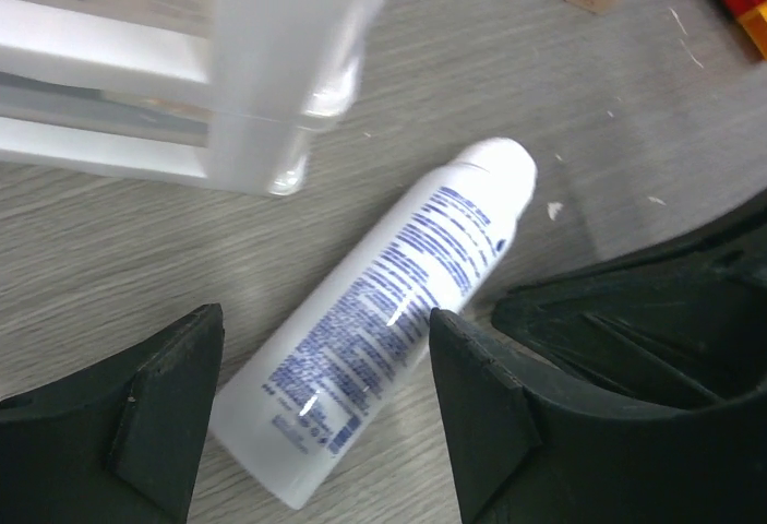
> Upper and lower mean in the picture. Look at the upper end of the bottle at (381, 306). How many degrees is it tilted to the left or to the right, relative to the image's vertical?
right by 40°
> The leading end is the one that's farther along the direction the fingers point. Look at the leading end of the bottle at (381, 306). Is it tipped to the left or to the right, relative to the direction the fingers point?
right
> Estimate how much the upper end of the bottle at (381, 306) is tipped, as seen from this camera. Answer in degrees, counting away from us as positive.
20
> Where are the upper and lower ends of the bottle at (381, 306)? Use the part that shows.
(516, 142) and (246, 469)
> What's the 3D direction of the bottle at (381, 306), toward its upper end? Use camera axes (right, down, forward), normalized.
(0.61, -0.71, 0.36)
